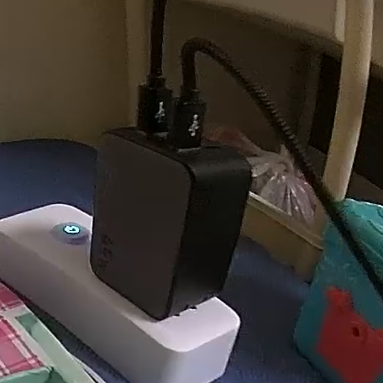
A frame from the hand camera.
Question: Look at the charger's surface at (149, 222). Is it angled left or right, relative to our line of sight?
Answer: Left

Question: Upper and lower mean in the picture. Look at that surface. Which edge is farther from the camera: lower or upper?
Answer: Lower

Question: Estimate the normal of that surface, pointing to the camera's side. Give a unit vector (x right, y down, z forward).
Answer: [-0.56, 0.19, -0.81]

